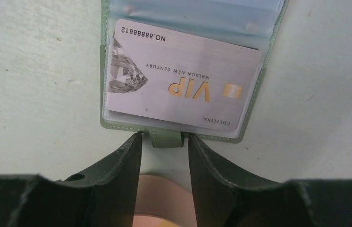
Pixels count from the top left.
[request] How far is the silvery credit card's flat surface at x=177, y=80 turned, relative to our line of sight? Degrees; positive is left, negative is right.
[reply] -6
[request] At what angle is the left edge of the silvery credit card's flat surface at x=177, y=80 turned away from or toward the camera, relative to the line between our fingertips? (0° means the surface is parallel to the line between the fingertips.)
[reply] Toward by 2 degrees.
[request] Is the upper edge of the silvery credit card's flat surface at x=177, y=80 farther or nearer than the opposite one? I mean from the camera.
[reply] Nearer.
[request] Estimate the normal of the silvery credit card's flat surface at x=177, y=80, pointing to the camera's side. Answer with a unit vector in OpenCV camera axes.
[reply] [0.09, 0.35, -0.93]
